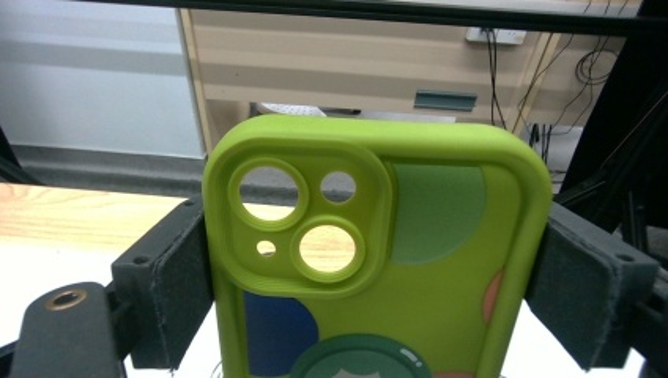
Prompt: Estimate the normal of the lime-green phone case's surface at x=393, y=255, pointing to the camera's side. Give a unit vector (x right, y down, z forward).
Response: (-0.05, 0.34, -0.94)

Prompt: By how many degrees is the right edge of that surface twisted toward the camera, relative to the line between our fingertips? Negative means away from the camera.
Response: 3

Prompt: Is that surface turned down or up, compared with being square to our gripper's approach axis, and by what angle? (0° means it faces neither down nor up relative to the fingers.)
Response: down by 3°

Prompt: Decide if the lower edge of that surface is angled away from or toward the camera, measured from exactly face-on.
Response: away

